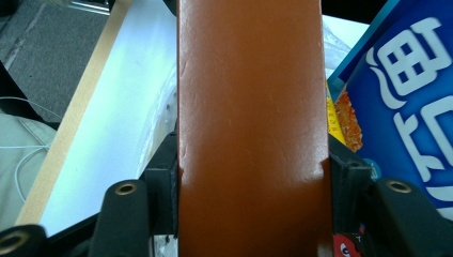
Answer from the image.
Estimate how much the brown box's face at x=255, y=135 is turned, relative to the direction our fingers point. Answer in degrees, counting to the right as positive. 1
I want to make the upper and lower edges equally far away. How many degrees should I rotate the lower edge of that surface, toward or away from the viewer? turn it away from the viewer by 1 deg
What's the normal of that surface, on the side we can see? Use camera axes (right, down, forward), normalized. (0.03, -0.05, -1.00)
